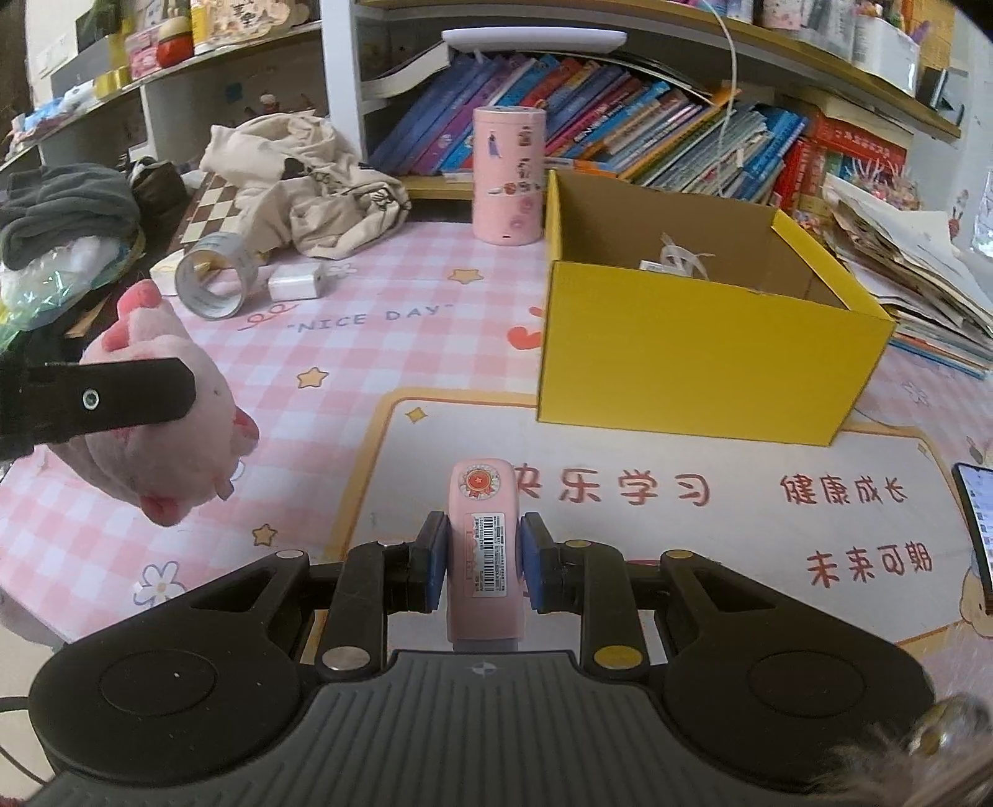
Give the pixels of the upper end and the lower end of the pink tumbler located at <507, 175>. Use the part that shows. <511, 106> and <503, 244>
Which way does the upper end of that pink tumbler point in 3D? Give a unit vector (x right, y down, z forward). x=0.05, y=-0.74, z=-0.67
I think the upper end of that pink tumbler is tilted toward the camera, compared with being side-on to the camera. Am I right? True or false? True
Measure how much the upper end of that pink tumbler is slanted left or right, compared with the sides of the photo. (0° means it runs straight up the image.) 3 degrees right
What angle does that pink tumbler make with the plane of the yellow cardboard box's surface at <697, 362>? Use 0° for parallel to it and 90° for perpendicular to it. 1 degree
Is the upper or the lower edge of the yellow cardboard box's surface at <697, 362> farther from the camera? Lower
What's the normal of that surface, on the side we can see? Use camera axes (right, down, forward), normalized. x=-0.10, y=0.67, z=-0.73
